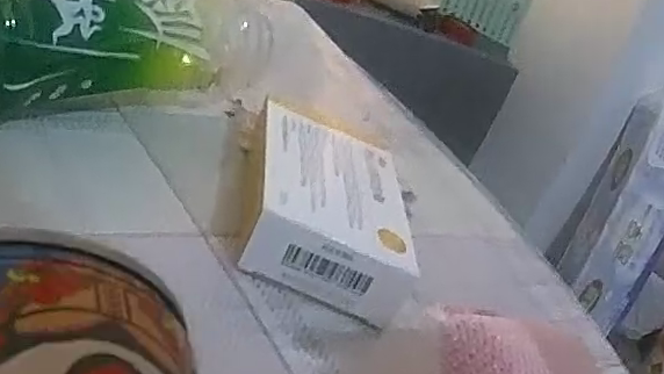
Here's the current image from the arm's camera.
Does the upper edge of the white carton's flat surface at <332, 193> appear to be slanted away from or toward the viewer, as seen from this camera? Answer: away from the viewer
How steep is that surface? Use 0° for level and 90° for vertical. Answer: 1°
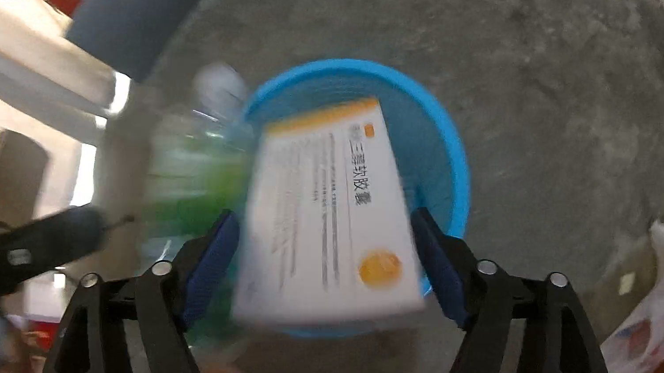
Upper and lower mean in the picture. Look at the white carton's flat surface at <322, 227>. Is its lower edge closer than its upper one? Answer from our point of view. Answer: yep
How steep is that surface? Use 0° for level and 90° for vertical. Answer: 20°
